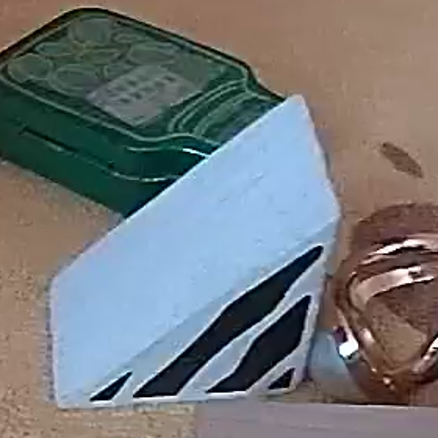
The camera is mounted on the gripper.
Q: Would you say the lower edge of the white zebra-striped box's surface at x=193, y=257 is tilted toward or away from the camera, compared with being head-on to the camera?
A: Toward the camera.
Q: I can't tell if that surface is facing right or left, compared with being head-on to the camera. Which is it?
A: Left.
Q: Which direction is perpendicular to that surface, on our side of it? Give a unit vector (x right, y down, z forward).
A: [-0.65, -0.45, -0.61]
